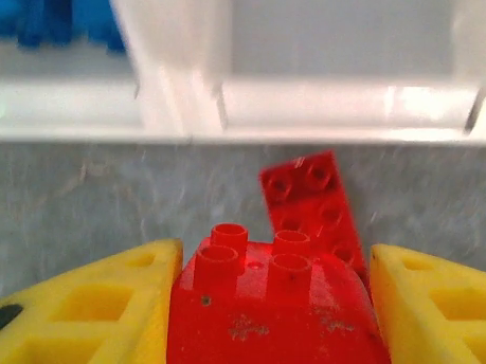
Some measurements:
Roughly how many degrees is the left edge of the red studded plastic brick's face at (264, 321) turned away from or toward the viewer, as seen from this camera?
toward by 4°
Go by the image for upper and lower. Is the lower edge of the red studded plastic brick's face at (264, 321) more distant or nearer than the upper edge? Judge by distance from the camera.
nearer
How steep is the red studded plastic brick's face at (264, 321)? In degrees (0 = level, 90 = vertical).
56°
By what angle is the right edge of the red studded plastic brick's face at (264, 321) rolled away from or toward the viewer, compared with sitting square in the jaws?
away by 5°
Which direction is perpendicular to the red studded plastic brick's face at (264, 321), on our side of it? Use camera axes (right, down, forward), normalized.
[0.03, -0.78, -0.63]
